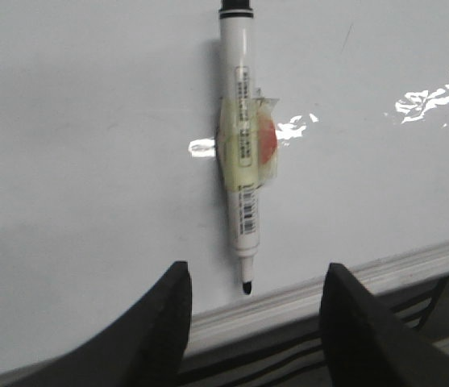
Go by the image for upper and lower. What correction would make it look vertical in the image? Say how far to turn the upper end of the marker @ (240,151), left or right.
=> turn it right by 2°
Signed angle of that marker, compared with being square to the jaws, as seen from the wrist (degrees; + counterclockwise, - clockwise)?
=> 4
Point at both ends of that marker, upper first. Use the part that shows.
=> (234,0) and (246,293)
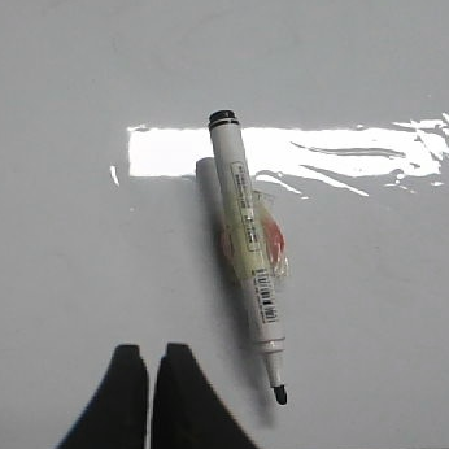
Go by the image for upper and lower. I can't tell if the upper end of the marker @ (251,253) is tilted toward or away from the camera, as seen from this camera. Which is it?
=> away
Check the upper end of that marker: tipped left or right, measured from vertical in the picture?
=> left
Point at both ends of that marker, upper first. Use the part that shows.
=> (220,110) and (284,404)
